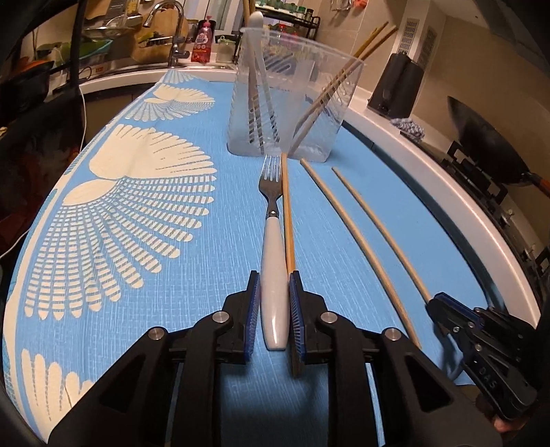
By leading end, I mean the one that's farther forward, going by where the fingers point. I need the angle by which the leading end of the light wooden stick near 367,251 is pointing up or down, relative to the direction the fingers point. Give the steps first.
Ends: upper 302,158; lower 420,348
Axis, lower to upper (right, down, forward): (-0.30, -0.72, 0.63)
Fingers: (-0.01, -0.26, 0.96)
Result: 34° up
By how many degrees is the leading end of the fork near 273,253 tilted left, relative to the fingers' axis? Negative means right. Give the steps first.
Ends: upper 269,155; lower 277,349
Axis, lower to upper (right, down, forward): (-0.04, -0.67, 0.74)
Fingers: (-0.01, -0.26, 0.96)
Result: 2
